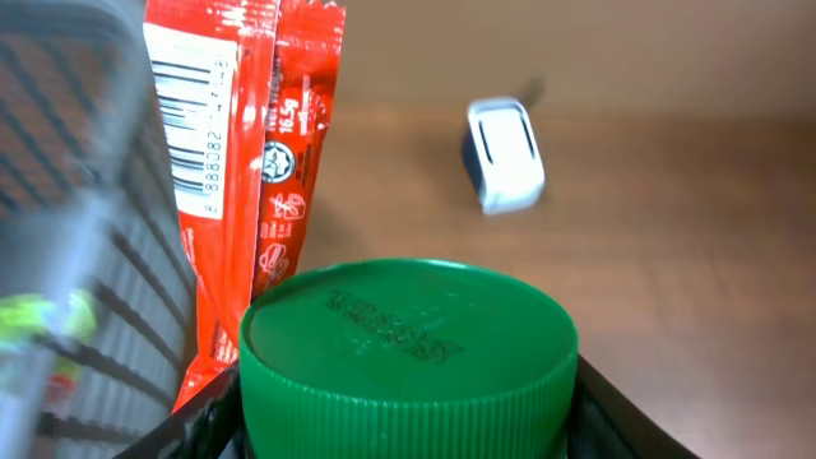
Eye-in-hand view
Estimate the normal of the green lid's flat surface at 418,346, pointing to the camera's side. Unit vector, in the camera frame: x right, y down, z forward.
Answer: (0.03, -0.97, -0.25)
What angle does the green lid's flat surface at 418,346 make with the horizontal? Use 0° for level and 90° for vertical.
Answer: 46 degrees
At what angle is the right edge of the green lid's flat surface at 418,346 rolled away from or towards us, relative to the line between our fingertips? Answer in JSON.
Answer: {"direction": "away", "degrees": 1}
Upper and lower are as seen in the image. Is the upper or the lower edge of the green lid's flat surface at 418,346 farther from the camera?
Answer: Upper
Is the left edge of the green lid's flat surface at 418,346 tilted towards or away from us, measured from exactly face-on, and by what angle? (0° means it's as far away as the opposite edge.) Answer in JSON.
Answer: {"direction": "towards", "degrees": 5}
